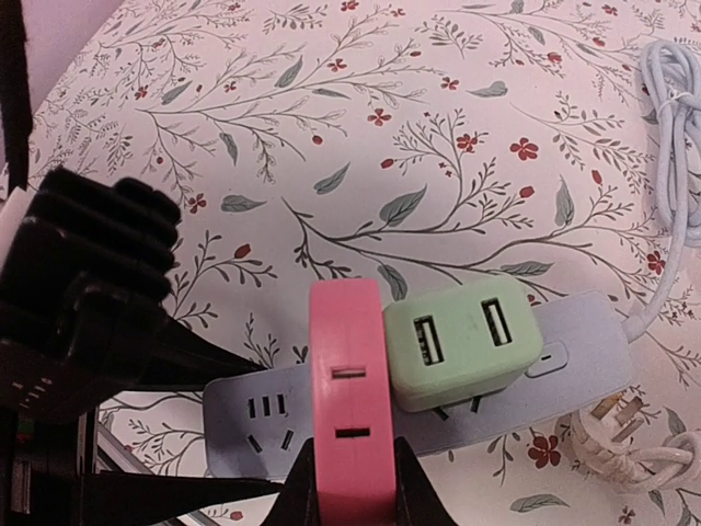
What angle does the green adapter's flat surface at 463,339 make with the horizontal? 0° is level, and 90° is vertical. 10°.
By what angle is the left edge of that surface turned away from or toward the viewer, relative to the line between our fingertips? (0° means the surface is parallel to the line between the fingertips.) 6° away from the viewer.
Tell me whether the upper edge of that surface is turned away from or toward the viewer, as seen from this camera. Away from the viewer.
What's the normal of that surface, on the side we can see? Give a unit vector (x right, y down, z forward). x=-0.12, y=-0.43, z=-0.89
